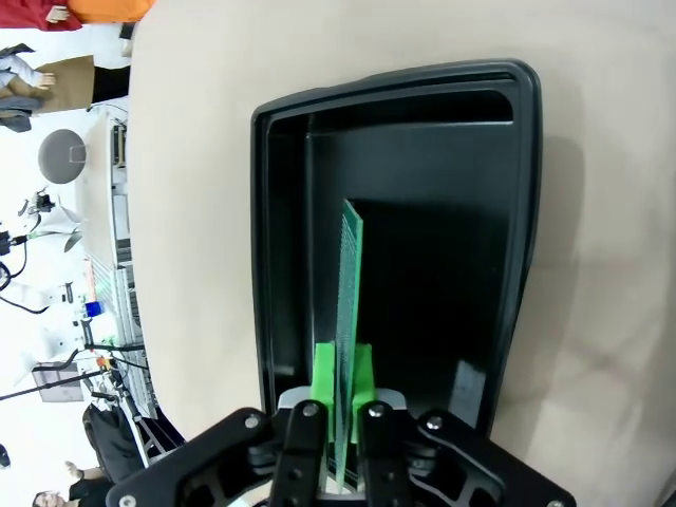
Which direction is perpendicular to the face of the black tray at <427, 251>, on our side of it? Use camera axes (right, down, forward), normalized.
(-0.70, 0.13, -0.70)
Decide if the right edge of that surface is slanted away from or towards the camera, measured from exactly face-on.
towards the camera
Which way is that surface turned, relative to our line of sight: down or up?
down
